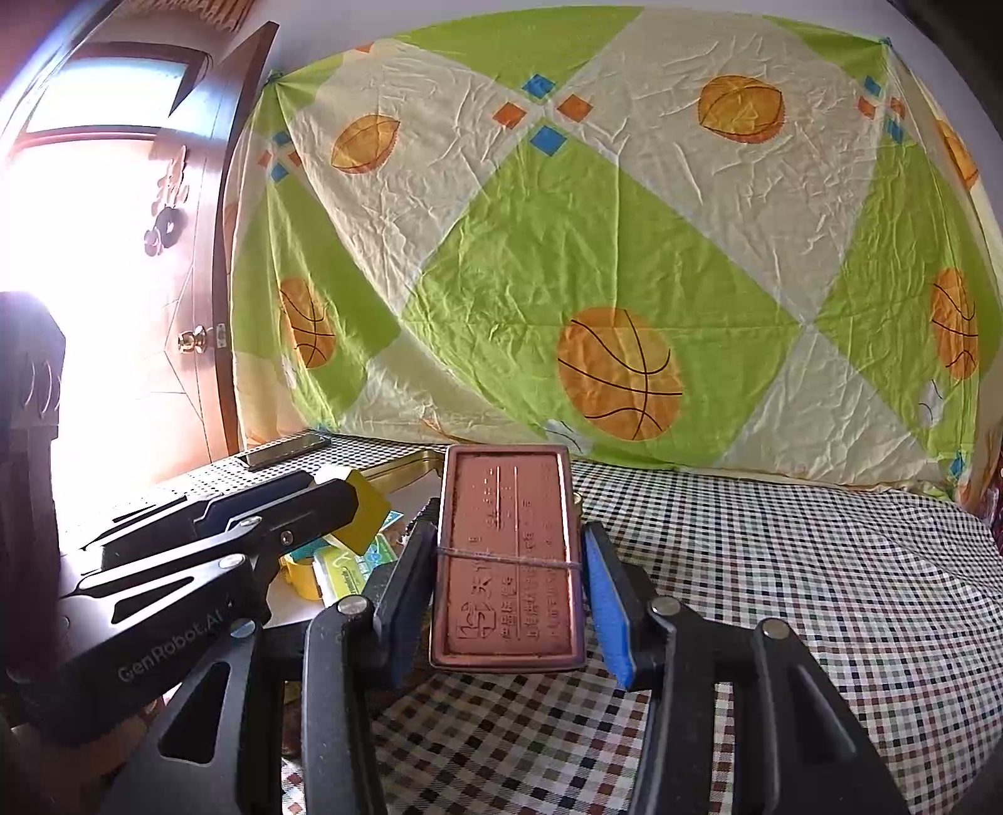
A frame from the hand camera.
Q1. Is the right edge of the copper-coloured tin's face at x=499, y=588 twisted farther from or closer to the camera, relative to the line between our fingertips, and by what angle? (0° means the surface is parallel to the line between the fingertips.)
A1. Closer by 1°

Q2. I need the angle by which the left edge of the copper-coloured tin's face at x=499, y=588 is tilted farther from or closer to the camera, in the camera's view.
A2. Farther by 2°

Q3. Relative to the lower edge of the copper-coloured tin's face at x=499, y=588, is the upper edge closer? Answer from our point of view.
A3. No

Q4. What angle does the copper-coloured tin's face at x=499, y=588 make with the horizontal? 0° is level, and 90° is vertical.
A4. 37°

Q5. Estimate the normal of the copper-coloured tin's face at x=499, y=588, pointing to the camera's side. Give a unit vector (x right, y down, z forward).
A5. [-0.02, -0.65, -0.76]

